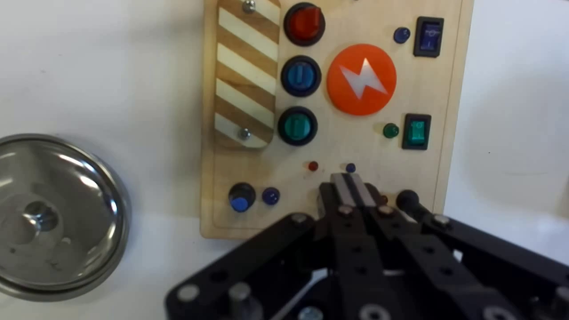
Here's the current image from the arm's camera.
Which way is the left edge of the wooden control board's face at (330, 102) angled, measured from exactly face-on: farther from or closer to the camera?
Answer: closer
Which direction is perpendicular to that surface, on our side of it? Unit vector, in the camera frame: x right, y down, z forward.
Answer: (0.10, 0.23, -0.97)
